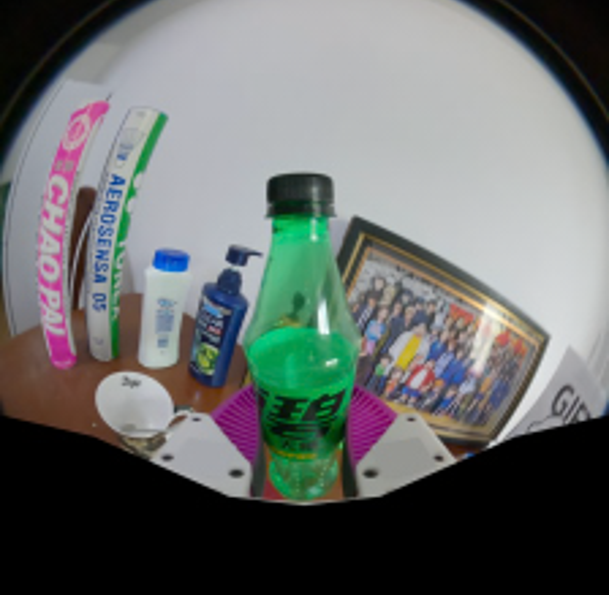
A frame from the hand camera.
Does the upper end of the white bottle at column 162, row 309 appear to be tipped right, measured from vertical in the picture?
Yes.

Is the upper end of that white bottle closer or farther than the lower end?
Closer.

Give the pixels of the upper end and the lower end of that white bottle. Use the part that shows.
column 174, row 249 and column 157, row 369

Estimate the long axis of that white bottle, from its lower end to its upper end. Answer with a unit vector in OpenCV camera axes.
x=0.37, y=-0.89, z=-0.28

